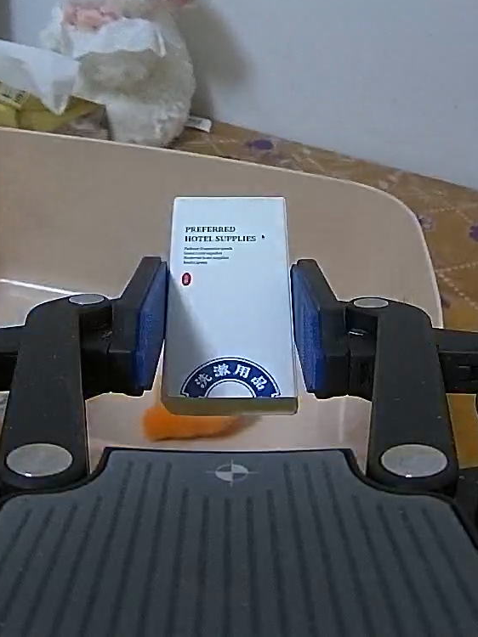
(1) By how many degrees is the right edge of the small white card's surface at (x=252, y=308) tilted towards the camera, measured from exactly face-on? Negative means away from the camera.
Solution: 0
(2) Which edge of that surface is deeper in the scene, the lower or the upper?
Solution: Upper
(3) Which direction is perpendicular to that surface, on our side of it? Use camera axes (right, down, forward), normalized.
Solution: x=-0.02, y=-0.45, z=-0.89
